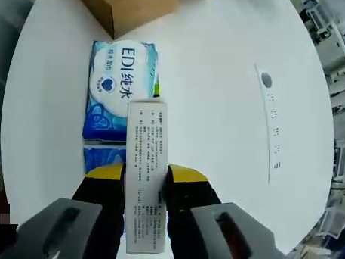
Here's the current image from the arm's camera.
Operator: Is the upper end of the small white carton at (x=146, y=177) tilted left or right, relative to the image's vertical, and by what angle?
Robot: right by 2°
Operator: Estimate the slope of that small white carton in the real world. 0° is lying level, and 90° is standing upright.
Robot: 4°
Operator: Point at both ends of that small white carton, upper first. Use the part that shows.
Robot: (x=148, y=97) and (x=143, y=254)
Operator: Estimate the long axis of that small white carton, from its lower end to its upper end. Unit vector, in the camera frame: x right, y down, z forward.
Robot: (-0.02, -0.99, 0.13)
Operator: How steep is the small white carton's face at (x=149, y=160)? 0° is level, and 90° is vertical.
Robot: 6°
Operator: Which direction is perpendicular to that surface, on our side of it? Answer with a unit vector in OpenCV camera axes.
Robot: (0.20, -0.14, -0.97)
